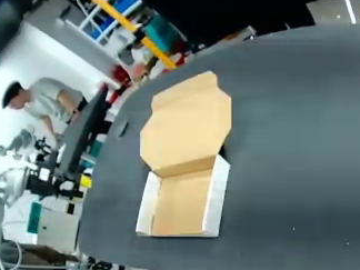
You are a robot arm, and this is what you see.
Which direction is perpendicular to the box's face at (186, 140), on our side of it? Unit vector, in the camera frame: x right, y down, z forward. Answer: x=-0.69, y=-0.18, z=-0.70
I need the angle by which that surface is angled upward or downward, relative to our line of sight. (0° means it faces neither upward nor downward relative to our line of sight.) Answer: 13 degrees up
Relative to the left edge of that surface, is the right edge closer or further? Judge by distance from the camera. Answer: Closer
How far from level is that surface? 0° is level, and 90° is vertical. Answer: 21 degrees
